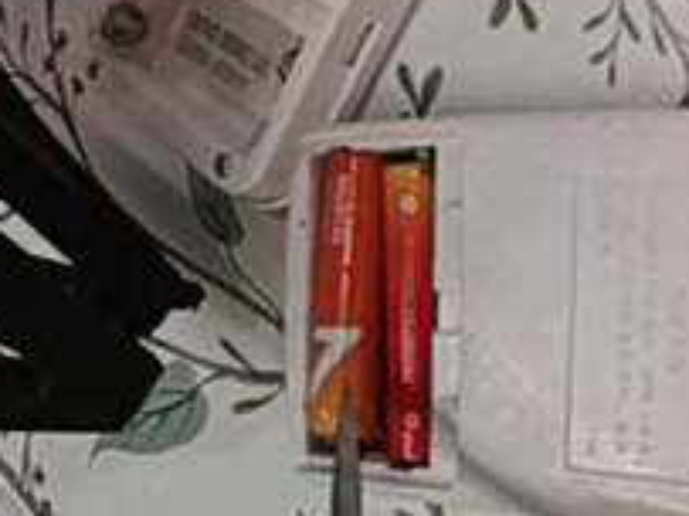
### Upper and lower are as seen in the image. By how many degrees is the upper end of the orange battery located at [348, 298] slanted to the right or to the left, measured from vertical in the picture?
3 degrees right.

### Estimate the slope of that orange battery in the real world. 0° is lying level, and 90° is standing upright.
6 degrees.

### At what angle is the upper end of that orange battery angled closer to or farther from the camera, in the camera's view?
4 degrees farther.

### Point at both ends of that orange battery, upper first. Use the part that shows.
[356, 151] and [341, 445]

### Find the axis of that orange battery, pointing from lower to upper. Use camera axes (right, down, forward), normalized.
x=0.05, y=-0.99, z=0.11

